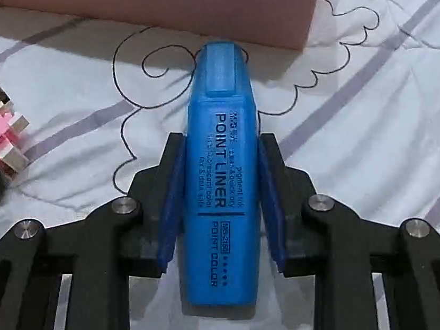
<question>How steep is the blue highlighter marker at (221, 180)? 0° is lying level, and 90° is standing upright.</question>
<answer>8 deg</answer>
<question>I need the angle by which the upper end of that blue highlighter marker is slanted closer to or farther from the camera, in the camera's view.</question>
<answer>Farther by 14 deg</answer>
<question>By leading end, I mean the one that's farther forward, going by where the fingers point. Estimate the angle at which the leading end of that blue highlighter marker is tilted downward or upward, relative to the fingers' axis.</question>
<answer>Up by 43 deg</answer>
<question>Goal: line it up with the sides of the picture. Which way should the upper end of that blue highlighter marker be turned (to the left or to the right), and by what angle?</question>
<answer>0 deg</answer>
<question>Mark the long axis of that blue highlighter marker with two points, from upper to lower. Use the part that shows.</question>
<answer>(221, 42) and (221, 316)</answer>
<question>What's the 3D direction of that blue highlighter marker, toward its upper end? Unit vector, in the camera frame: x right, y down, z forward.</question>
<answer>x=0.00, y=-0.97, z=0.24</answer>
